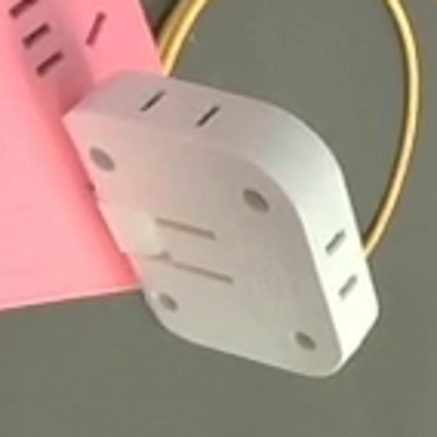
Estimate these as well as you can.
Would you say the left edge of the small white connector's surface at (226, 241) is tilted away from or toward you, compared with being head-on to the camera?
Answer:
Away.
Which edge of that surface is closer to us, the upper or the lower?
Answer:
Upper.
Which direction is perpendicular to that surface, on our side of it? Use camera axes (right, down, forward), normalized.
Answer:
x=-0.57, y=0.60, z=-0.56
